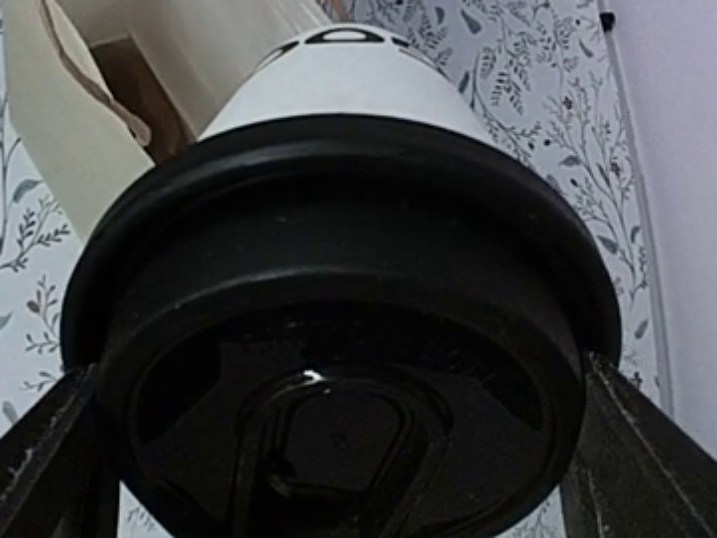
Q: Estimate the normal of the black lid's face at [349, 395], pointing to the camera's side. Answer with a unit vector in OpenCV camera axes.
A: [0.06, 0.57, -0.82]
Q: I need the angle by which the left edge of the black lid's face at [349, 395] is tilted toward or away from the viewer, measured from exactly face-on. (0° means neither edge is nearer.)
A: 4° toward.
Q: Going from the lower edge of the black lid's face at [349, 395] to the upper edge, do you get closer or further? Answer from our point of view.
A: Closer.
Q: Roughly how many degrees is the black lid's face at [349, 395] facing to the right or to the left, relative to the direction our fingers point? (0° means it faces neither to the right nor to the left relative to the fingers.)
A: 1° right.
